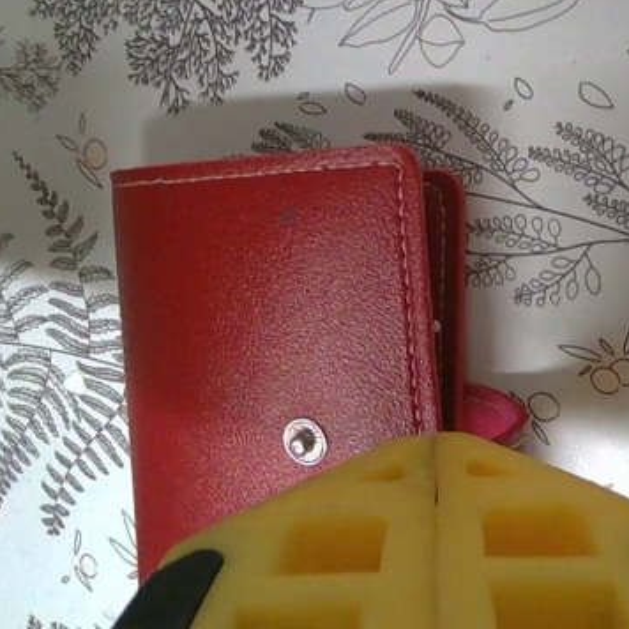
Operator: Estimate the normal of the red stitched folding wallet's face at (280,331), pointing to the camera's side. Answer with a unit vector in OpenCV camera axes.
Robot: x=-0.52, y=0.20, z=-0.83
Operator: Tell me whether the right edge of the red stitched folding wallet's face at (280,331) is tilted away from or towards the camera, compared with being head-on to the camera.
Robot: towards the camera
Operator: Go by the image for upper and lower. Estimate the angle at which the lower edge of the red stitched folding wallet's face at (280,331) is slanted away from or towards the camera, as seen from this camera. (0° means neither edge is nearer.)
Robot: away from the camera by 15 deg
